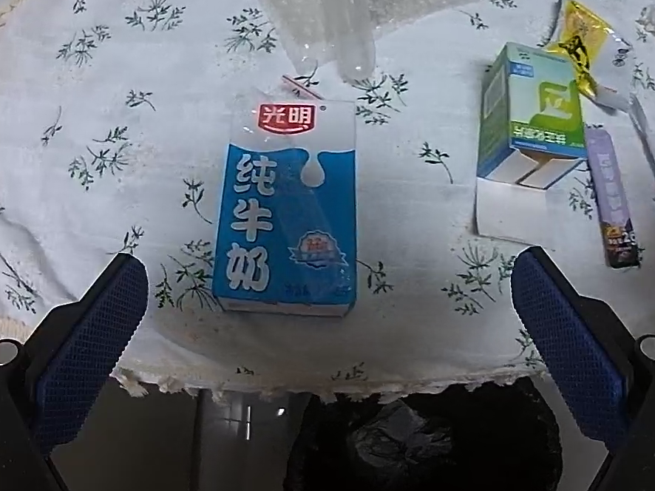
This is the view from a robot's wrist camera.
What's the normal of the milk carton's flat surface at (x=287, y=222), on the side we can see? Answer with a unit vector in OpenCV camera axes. [0.08, -0.29, -0.95]
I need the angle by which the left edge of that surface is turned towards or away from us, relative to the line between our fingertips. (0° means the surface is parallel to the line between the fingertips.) towards us by 4°
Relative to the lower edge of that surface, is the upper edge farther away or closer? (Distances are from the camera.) farther away
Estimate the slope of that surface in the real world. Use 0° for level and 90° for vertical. 3°
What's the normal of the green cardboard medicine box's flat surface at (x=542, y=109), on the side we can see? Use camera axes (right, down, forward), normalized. [0.01, -0.24, -0.97]
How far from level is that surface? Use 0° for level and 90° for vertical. 2°
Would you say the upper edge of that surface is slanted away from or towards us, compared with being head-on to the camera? away from us
